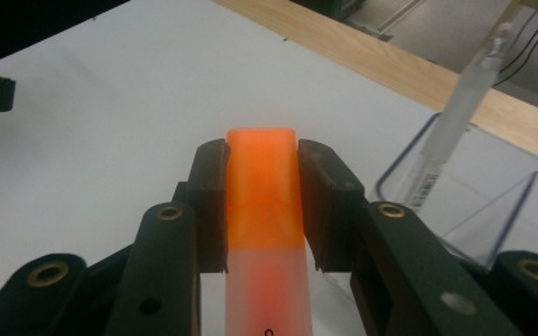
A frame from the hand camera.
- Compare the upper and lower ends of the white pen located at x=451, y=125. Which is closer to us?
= Upper
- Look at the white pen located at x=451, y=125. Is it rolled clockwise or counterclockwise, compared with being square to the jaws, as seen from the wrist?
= CW
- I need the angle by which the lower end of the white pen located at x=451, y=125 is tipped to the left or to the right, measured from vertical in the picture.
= Left by 29 degrees
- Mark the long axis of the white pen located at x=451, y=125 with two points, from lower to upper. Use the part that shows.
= x=406, y=207 and x=508, y=24
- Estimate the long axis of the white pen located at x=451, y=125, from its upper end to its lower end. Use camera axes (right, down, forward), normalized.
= (-0.21, 0.85, 0.48)
